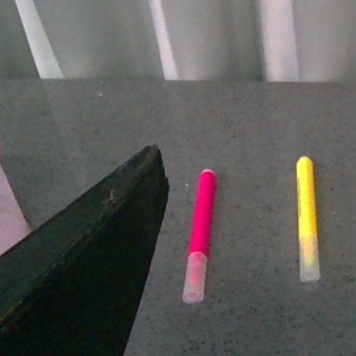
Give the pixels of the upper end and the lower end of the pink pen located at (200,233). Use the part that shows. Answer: (208,169) and (192,303)
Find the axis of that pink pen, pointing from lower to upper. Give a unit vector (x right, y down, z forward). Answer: x=0.11, y=-0.71, z=0.70
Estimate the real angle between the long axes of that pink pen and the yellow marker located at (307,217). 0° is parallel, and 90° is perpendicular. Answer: 2°
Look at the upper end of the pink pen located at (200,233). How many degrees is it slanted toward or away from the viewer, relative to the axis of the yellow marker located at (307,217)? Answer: toward by 1°
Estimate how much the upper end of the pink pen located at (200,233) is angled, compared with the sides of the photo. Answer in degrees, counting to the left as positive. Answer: -7
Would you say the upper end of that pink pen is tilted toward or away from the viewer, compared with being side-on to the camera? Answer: away
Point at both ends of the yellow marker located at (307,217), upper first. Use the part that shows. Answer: (304,156) and (310,281)
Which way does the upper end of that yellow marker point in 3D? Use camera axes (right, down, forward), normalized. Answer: x=0.15, y=-0.69, z=0.71
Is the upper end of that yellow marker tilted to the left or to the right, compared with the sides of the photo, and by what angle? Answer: left by 3°
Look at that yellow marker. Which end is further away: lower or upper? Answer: upper
